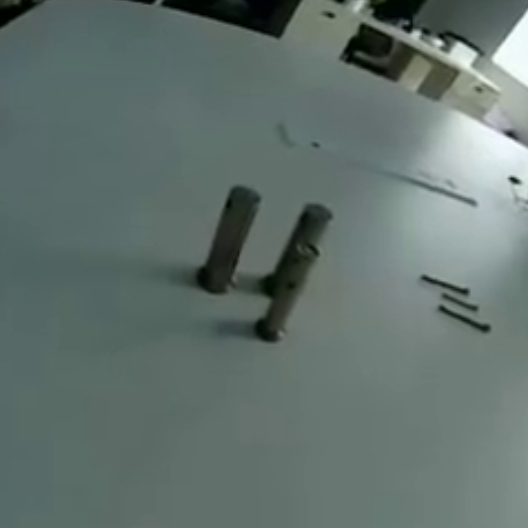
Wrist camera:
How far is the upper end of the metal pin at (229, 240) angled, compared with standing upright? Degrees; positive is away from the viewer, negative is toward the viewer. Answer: 3
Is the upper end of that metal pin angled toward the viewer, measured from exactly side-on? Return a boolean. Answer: true
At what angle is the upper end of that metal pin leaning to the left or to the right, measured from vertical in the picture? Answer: to the right by 20°
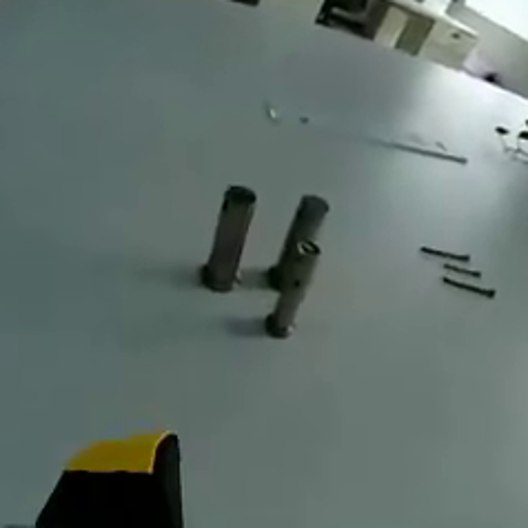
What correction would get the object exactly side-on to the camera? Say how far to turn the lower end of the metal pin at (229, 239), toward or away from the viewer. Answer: turn it toward the viewer by 36°
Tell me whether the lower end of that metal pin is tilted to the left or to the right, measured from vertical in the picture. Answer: to the left
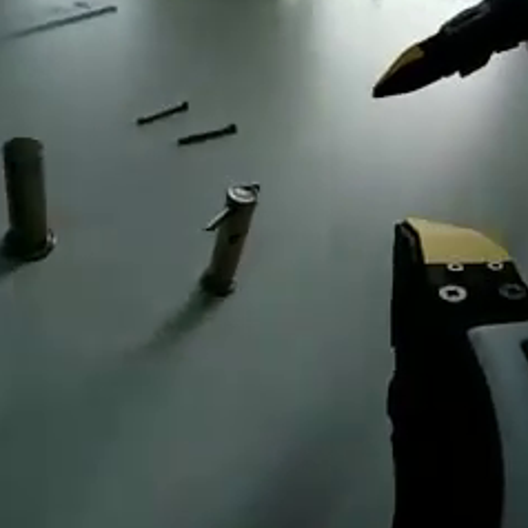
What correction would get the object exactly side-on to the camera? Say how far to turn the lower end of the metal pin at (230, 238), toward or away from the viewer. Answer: turn it toward the viewer by 46°
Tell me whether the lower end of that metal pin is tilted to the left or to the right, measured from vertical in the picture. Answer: to the left
